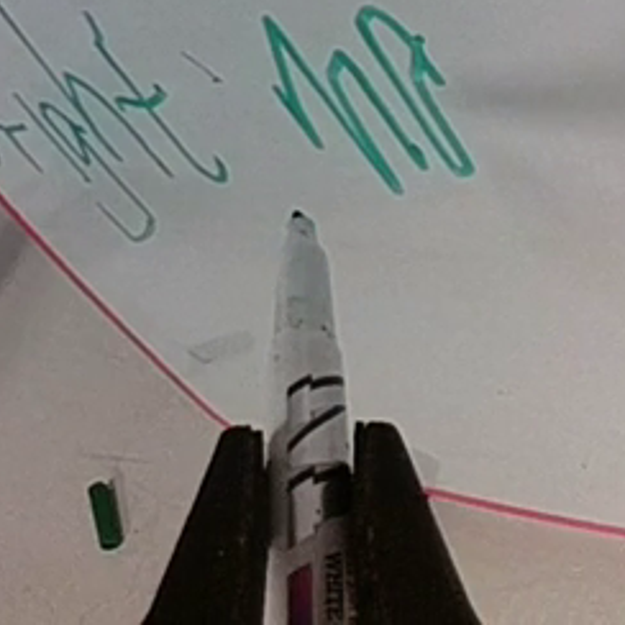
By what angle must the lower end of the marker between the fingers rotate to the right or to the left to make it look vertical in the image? Turn it left by 3 degrees
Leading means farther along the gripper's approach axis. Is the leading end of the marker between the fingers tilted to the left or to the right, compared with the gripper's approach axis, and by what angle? Left by 2 degrees
